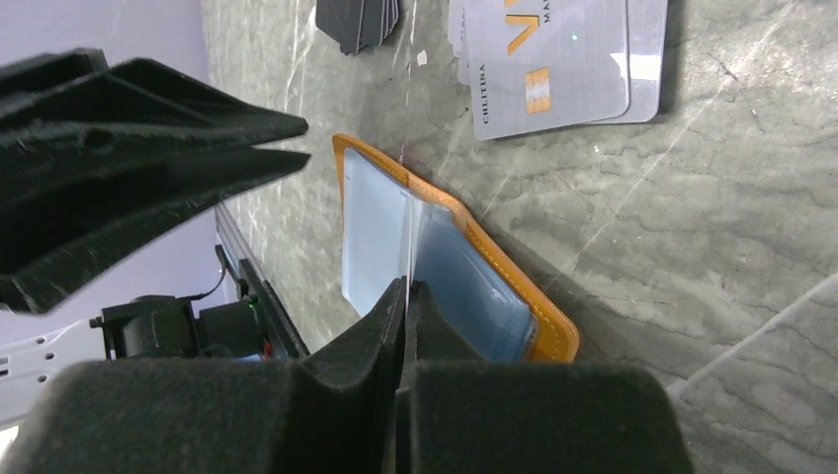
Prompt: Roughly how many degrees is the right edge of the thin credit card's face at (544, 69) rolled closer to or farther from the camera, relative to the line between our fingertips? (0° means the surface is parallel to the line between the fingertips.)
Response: 54° closer

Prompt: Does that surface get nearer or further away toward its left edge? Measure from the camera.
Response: Further away

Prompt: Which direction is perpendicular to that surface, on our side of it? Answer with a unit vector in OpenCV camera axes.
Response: [-0.82, 0.14, -0.55]

